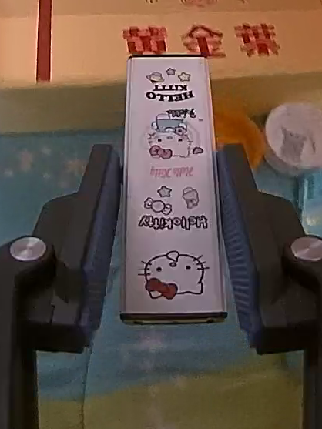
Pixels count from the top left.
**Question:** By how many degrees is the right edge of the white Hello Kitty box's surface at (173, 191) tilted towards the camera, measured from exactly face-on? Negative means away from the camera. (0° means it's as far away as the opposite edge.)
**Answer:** -4

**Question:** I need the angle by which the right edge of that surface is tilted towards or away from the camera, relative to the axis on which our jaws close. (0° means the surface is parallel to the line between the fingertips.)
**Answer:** away by 2 degrees

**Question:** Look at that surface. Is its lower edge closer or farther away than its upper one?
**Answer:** closer

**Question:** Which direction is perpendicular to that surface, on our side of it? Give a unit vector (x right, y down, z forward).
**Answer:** (0.04, -0.28, -0.96)

